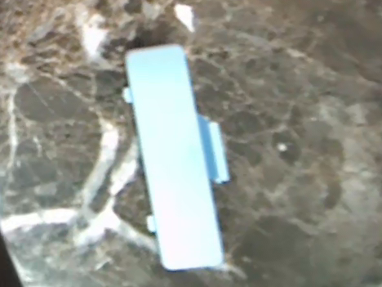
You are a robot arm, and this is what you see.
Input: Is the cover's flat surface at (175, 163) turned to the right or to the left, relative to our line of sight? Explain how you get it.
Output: Normal (right, down, forward): x=0.25, y=0.29, z=-0.92
Result: Right
